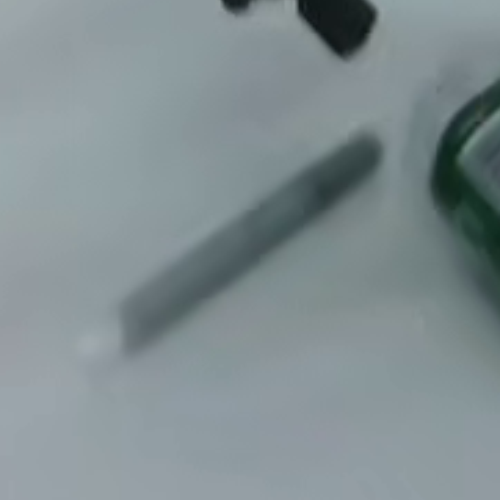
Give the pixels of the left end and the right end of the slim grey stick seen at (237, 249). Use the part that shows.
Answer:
(92, 359) and (380, 142)
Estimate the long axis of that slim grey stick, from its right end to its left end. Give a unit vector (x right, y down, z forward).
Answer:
x=-0.73, y=0.55, z=-0.40
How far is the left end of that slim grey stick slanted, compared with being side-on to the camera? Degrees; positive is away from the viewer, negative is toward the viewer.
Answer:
-24
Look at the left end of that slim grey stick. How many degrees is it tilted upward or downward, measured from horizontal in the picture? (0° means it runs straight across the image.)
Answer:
37° down
